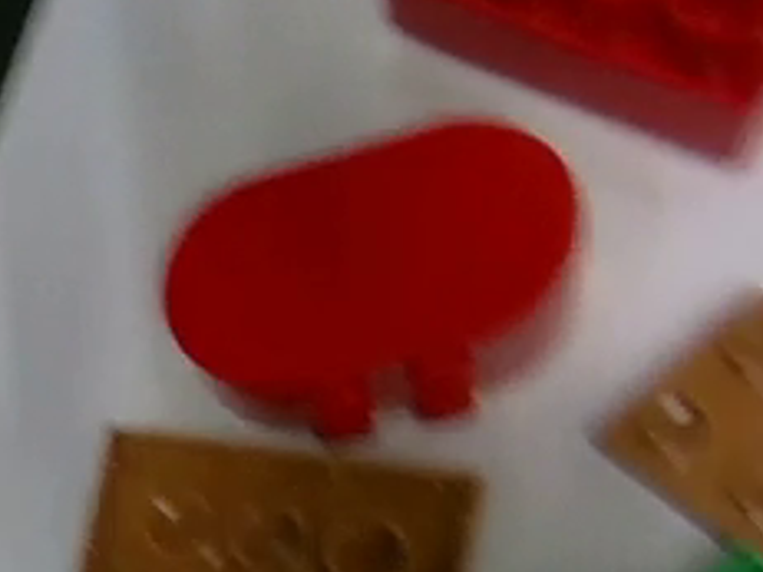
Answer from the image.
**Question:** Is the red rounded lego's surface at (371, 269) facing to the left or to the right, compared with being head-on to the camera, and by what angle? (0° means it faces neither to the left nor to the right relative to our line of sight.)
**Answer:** 6 degrees left.

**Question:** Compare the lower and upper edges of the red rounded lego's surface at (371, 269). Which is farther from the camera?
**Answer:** Upper.

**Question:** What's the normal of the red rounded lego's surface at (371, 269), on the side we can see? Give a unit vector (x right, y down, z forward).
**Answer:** x=-0.09, y=-0.34, z=-0.93

